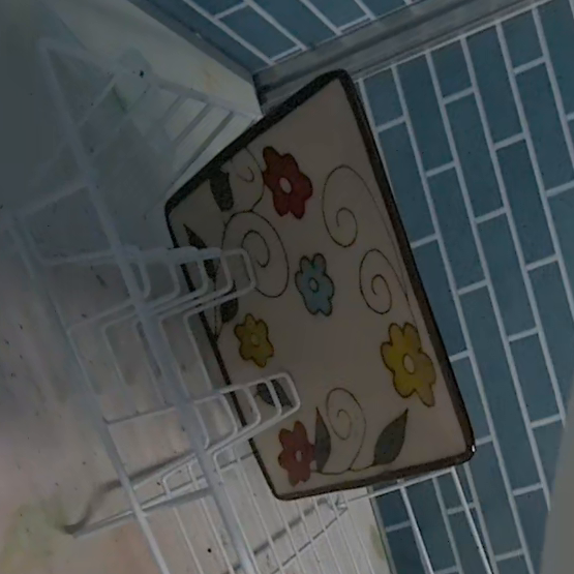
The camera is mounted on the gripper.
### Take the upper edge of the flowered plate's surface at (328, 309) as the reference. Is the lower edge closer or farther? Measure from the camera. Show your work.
Normal (right, down, forward): (-0.75, 0.21, -0.63)
Result: farther

